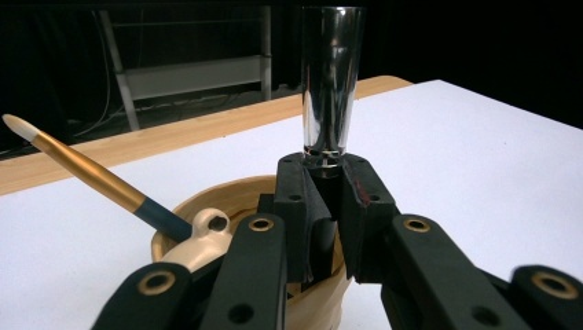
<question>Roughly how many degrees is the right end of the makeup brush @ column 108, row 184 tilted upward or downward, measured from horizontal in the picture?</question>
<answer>downward by 34 deg</answer>
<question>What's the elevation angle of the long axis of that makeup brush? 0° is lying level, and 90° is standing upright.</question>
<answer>46 deg</answer>
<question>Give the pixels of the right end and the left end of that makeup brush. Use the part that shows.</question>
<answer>column 188, row 237 and column 4, row 115</answer>
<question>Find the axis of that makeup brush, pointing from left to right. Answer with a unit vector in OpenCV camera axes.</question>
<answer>x=0.66, y=0.63, z=0.41</answer>
